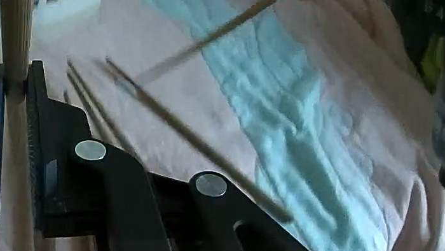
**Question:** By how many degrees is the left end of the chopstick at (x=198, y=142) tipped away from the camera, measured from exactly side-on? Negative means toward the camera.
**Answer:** 1

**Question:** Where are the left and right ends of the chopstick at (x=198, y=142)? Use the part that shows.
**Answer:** (x=104, y=60) and (x=289, y=221)

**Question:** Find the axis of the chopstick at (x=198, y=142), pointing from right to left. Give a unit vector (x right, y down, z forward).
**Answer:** x=-0.77, y=-0.64, z=-0.01

